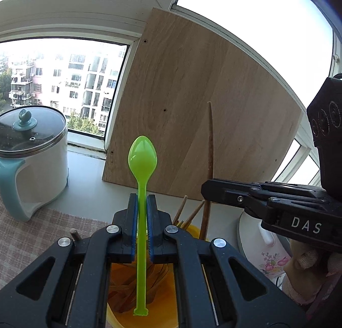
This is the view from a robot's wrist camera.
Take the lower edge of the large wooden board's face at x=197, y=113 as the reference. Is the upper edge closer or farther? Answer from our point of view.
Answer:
closer
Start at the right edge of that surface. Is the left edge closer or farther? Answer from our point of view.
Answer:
closer
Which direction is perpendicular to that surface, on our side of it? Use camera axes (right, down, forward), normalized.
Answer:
x=0.19, y=0.52, z=-0.83
